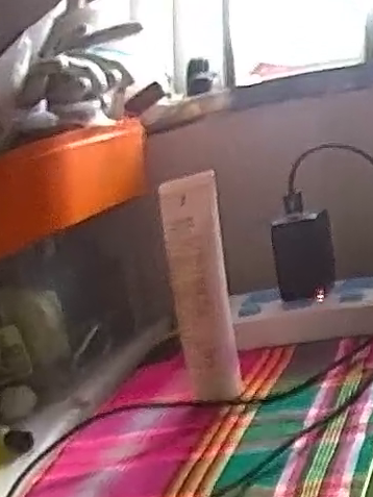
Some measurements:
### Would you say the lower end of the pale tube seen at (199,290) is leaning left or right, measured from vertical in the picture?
right

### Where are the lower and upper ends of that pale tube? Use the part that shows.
(220,404) and (184,176)

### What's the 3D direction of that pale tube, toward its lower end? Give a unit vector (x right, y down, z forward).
[0.20, 0.98, 0.05]

